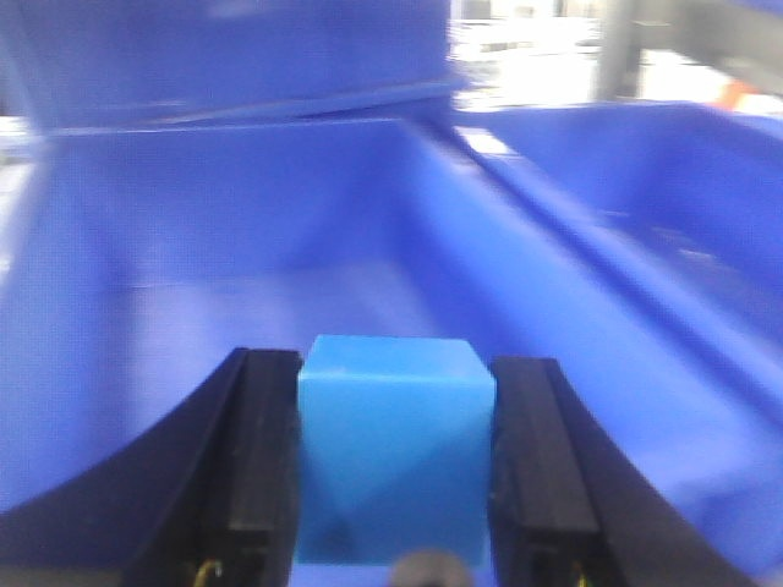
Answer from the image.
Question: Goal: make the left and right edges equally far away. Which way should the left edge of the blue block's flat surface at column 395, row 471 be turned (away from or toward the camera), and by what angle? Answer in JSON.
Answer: {"turn": "away", "degrees": 2}

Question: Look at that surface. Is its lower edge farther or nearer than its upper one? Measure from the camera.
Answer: Farther

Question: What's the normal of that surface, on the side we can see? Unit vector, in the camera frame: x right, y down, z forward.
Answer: (0.03, 0.27, -0.96)

